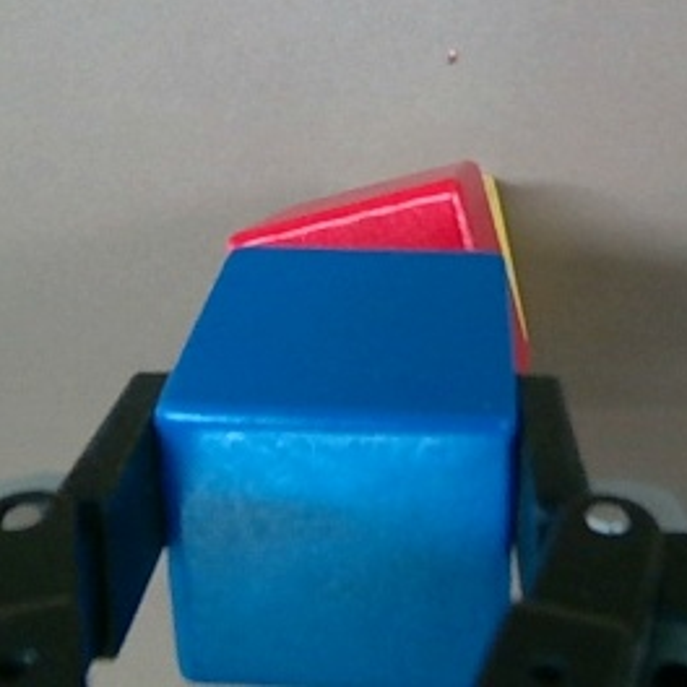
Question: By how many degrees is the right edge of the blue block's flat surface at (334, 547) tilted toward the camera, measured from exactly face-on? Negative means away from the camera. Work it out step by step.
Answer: Normal (right, down, forward): [-0.13, 0.46, -0.88]
Result: 10

